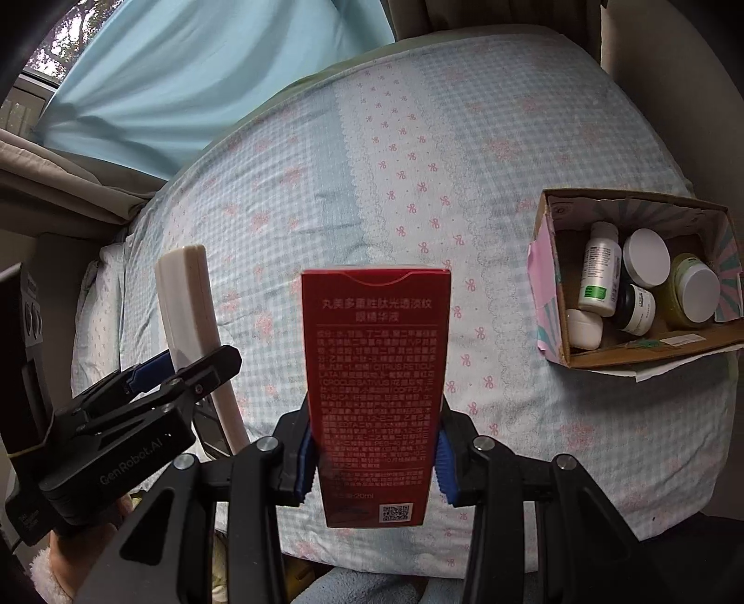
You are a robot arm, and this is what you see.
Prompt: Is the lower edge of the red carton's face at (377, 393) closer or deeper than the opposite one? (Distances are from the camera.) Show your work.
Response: Normal (right, down, forward): [0.01, 0.13, -0.99]
Result: Deeper

